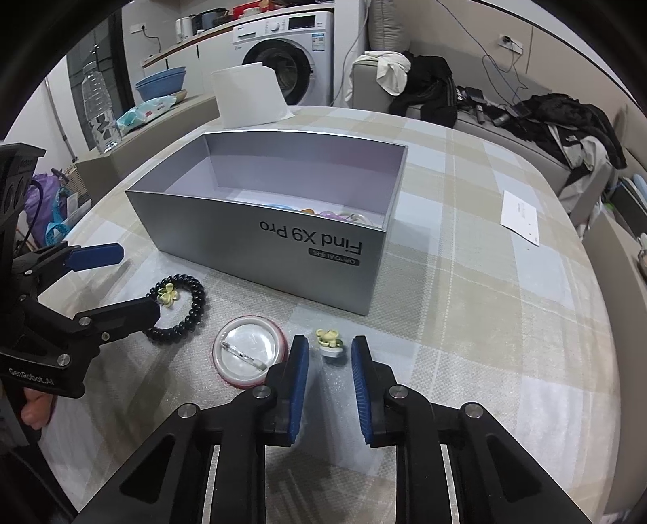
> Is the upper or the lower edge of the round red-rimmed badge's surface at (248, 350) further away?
upper
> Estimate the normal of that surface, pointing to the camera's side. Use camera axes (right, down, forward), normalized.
[-0.05, -0.66, -0.75]
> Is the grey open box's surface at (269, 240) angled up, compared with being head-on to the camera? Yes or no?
no
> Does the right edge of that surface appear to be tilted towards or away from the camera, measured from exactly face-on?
towards
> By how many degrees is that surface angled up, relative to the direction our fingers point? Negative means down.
-37
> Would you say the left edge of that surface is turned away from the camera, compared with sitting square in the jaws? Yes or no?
yes
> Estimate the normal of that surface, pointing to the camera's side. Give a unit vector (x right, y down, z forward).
[-0.35, 0.70, -0.62]
